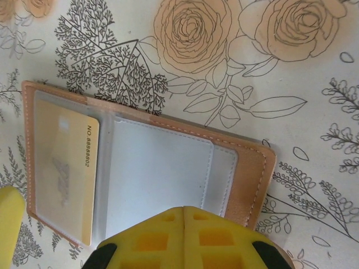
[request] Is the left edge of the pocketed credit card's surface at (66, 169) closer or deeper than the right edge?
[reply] Deeper.
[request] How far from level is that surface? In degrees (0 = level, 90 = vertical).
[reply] 1°.
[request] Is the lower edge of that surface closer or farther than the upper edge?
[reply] Farther.
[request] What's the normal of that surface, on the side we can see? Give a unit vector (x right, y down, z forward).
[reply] x=-0.45, y=0.18, z=-0.87
